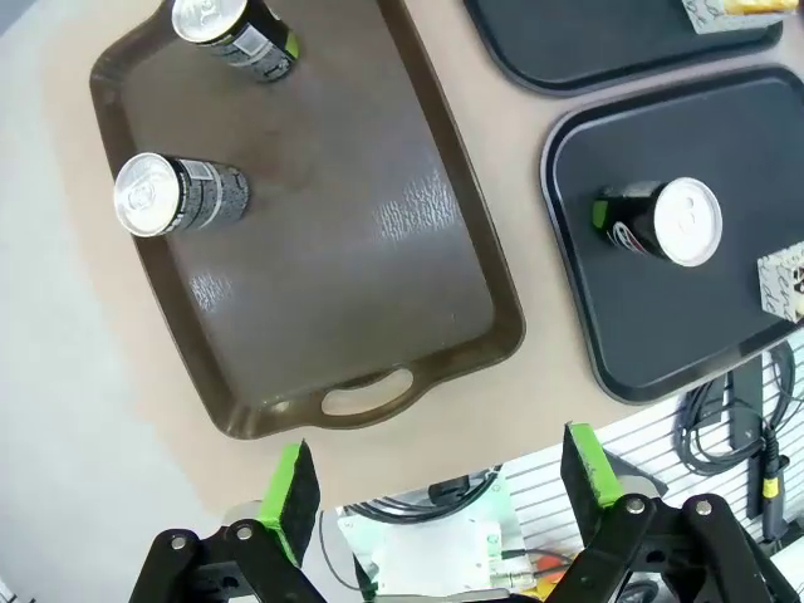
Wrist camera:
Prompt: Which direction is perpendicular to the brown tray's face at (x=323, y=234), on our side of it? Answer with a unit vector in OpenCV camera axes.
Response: [-0.06, 0.22, -0.97]

